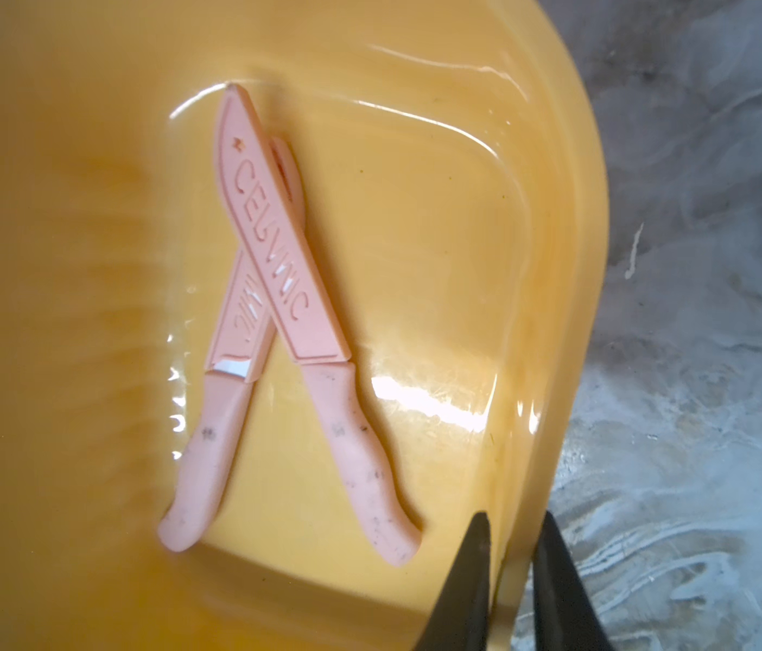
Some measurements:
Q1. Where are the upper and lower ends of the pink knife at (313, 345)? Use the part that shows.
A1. (211, 85) and (400, 566)

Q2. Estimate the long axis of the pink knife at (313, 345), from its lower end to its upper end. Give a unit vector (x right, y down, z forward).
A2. (-0.33, -0.94, -0.12)

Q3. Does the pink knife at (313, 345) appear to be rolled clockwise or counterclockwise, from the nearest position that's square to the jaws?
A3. counterclockwise

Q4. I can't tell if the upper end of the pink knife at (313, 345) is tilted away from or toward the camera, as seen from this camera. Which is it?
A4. toward

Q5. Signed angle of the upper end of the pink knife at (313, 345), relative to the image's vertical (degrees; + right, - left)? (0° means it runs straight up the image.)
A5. -21

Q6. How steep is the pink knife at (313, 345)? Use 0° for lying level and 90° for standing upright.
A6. 1 degree

